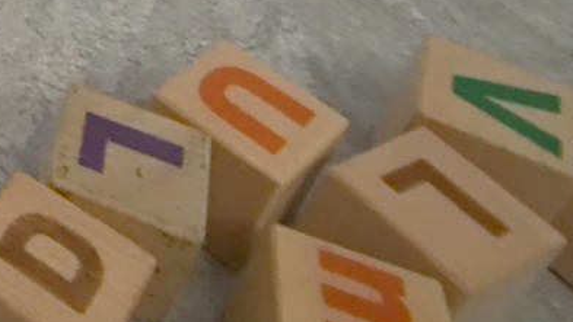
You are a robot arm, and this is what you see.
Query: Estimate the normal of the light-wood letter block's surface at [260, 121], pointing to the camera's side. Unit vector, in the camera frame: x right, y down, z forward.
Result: (0.38, -0.64, -0.66)
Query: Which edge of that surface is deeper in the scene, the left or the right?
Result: the right edge
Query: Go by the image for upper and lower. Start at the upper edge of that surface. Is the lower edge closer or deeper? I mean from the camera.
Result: closer
